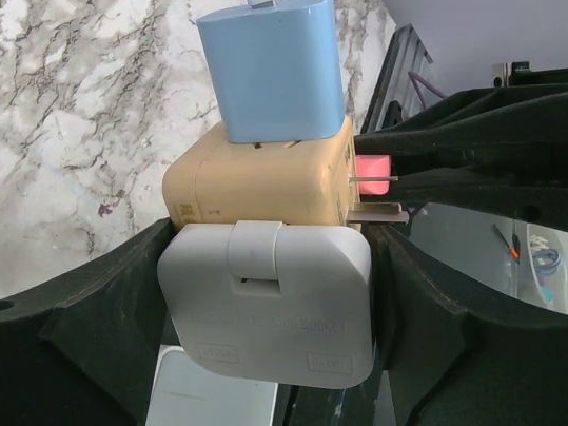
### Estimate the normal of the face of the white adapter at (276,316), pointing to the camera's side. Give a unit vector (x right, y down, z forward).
x=-0.22, y=0.50, z=-0.84

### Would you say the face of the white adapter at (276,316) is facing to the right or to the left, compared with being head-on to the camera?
to the left

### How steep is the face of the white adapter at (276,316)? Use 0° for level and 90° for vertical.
71°

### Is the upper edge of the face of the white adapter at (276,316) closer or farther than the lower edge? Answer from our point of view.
closer

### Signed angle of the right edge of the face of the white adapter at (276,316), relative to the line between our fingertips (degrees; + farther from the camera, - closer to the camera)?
-12

